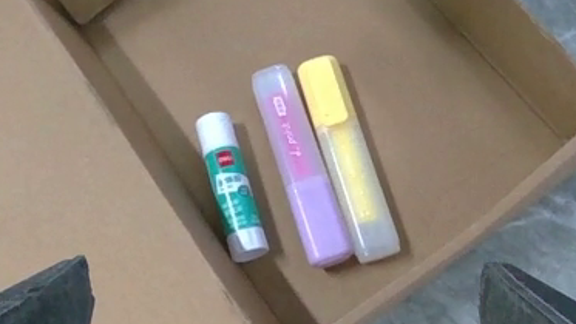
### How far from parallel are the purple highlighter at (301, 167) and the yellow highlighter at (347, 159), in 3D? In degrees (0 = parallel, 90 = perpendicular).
4 degrees

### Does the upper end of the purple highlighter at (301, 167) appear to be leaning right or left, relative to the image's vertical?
left

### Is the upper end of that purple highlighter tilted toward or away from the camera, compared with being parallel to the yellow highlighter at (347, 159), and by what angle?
3 degrees away

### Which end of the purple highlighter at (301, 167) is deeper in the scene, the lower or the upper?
upper

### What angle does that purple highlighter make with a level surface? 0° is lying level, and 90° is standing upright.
1 degree

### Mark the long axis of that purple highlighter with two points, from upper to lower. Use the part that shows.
(267, 67) and (334, 264)

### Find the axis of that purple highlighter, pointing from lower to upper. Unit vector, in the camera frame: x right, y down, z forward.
(-0.29, -0.86, 0.41)

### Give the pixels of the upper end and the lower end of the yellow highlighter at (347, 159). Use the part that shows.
(313, 59) and (381, 259)

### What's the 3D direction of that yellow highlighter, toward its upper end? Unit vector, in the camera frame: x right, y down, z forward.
(-0.27, -0.89, 0.36)

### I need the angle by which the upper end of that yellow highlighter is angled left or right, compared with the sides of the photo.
19 degrees left

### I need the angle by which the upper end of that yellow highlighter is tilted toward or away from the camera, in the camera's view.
20 degrees away

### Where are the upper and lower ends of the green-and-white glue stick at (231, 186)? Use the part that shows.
(209, 112) and (253, 260)

